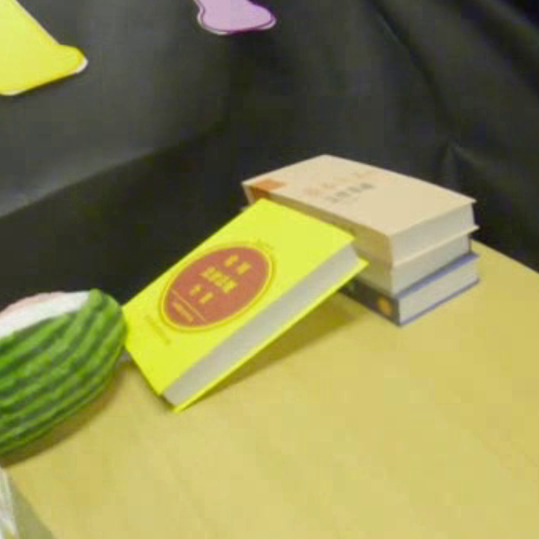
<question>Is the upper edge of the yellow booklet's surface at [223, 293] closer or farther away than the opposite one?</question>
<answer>farther away</answer>
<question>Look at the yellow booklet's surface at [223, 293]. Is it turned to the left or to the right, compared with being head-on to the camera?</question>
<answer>to the left</answer>
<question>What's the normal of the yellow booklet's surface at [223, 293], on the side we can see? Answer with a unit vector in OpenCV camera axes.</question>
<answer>x=-0.38, y=-0.70, z=-0.60</answer>
